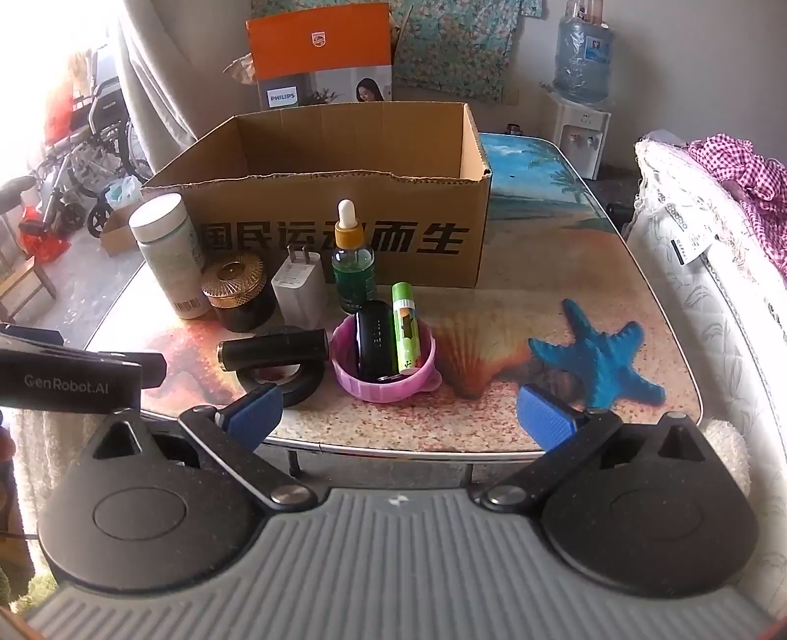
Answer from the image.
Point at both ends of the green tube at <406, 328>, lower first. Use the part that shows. <411, 374> and <401, 282>
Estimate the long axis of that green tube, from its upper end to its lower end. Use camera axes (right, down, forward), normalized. [0.08, 0.91, -0.40]
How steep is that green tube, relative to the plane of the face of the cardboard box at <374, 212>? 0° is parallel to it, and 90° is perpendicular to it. 71 degrees
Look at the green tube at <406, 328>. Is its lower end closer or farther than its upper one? closer
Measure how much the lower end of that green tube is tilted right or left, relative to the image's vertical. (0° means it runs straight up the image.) 6 degrees right
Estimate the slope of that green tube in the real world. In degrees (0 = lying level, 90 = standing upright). 18 degrees
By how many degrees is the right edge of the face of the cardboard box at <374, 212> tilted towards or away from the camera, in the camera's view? 9 degrees towards
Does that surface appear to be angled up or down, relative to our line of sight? down
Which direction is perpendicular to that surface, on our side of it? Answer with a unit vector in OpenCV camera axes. [-0.10, 0.77, -0.64]
